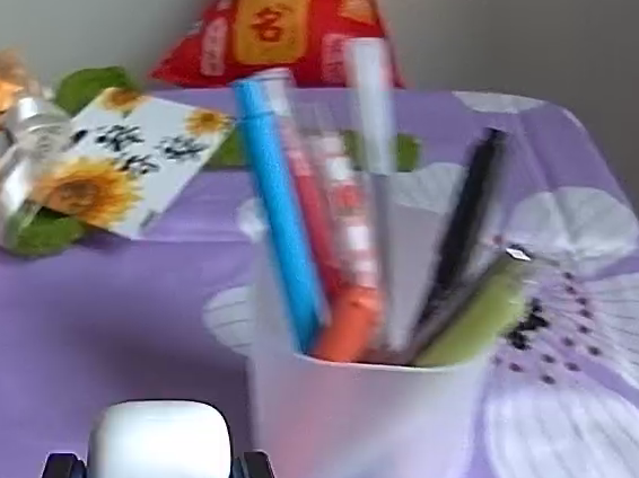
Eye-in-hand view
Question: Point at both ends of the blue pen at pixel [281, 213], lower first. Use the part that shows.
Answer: [314, 349] and [245, 79]

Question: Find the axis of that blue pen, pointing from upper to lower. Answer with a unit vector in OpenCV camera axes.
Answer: x=0.21, y=0.93, z=0.31

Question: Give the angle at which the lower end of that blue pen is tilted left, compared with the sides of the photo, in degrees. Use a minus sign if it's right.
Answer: -14

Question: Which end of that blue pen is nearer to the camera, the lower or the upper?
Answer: Upper.

